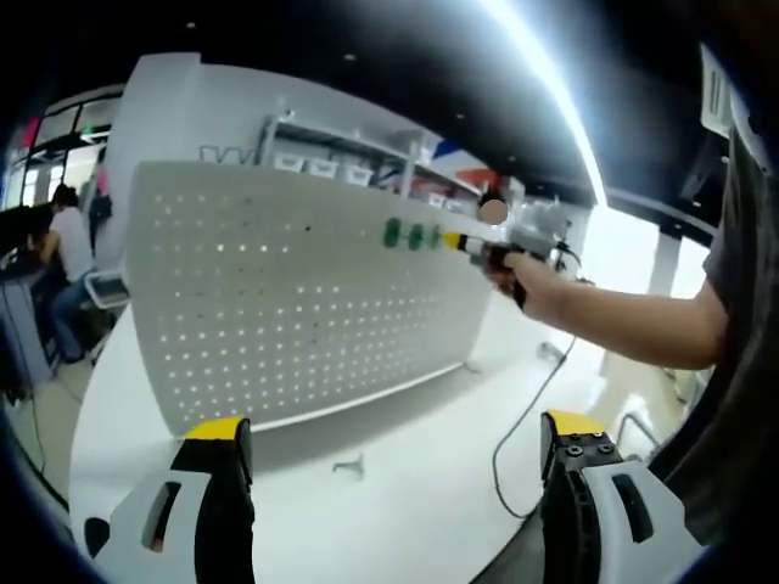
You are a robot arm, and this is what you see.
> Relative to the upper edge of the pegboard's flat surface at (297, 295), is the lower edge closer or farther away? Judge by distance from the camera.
farther away
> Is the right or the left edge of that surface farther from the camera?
the right edge
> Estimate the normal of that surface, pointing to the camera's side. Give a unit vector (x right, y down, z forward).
(0.62, 0.34, -0.71)
